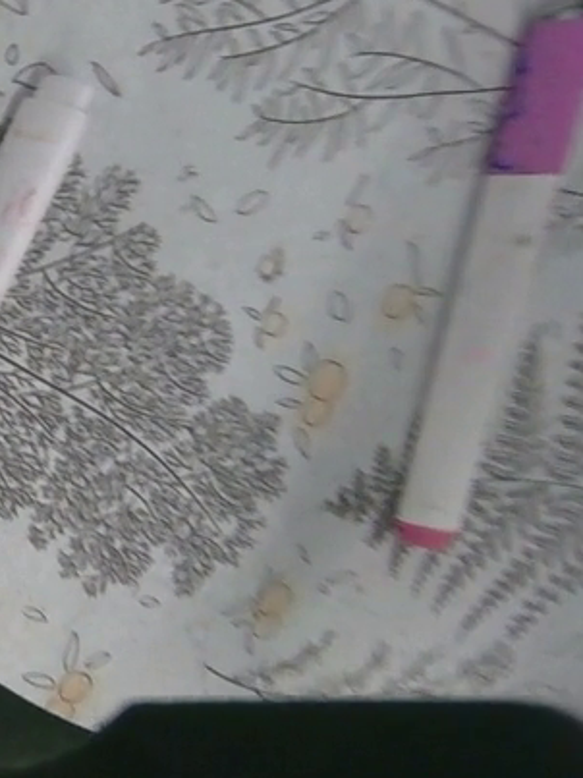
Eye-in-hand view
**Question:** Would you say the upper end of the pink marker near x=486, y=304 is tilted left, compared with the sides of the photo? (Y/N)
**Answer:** N

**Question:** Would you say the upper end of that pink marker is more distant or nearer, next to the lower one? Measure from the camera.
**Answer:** Nearer

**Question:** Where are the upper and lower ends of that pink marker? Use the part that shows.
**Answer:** x=561, y=17 and x=426, y=548

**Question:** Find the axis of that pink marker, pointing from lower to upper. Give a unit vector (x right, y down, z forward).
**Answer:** (0.11, -0.97, -0.23)

